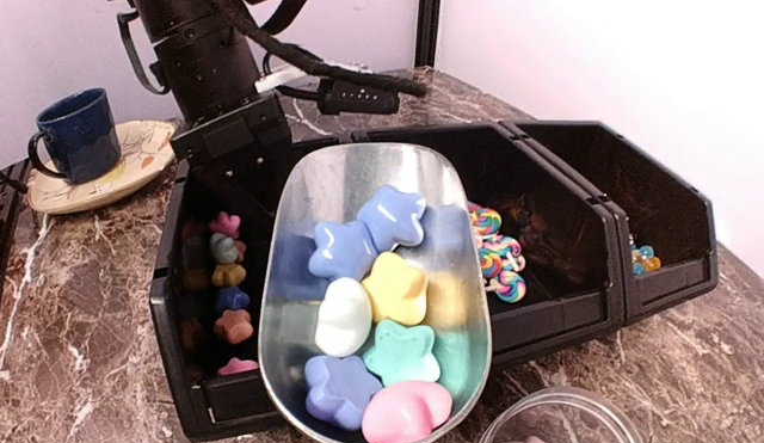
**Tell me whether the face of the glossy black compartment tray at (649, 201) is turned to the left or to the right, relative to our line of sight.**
left

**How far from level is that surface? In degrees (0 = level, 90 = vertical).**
89 degrees

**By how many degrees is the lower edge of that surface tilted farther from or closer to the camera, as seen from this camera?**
farther by 5 degrees

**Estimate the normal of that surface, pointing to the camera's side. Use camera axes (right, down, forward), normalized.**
[-0.95, 0.13, -0.27]

